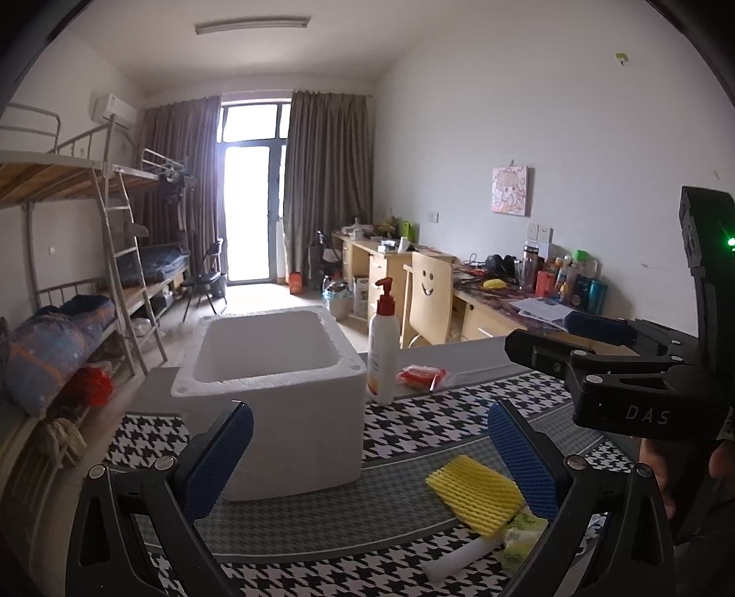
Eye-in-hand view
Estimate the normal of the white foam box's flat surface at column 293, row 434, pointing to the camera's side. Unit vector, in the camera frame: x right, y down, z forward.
(0.36, 0.31, -0.88)
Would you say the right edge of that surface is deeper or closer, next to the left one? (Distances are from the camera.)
Deeper
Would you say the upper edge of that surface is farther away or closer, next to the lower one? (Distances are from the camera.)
Closer
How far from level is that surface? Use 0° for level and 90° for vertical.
89°
